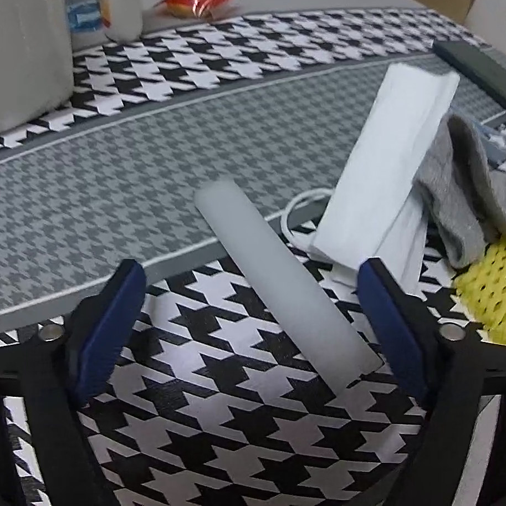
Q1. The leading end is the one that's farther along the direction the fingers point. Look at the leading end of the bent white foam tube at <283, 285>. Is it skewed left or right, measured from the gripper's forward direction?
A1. Left

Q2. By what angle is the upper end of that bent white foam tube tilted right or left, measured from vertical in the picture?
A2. 38° left

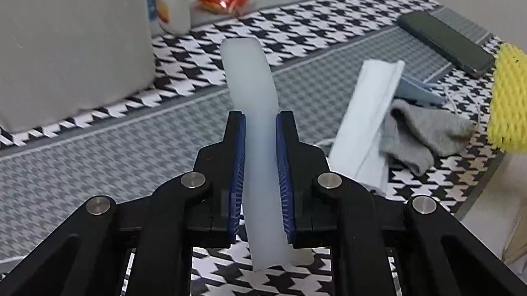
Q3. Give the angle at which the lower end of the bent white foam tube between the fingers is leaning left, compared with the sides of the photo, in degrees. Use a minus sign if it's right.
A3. -4

